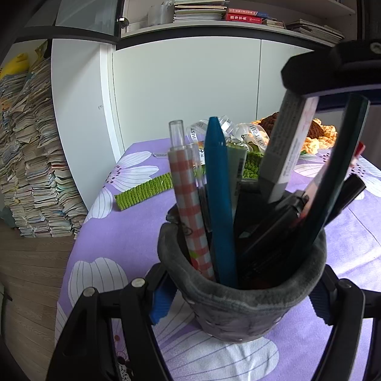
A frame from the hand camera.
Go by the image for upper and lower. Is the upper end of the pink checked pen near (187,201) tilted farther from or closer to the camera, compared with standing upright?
Farther.

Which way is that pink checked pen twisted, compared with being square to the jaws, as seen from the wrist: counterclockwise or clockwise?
CCW.

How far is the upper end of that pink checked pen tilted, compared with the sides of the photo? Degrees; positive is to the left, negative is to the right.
11

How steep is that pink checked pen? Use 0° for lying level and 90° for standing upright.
63°.

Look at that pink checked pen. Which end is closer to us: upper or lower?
Upper.

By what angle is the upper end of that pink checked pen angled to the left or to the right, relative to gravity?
2° left.

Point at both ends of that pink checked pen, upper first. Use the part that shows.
(175,120) and (207,281)

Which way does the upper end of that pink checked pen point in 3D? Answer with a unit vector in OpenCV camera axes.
x=-0.18, y=-0.97, z=-0.13

